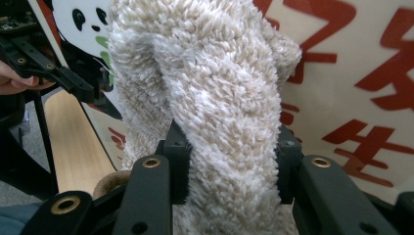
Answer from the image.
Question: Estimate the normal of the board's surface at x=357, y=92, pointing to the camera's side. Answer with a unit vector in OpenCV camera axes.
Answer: (-0.46, 0.62, -0.64)

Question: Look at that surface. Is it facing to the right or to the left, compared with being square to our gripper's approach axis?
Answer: Left.

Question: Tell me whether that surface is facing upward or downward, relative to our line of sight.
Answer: Down.

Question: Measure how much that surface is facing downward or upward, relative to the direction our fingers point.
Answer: Down by 27 degrees.

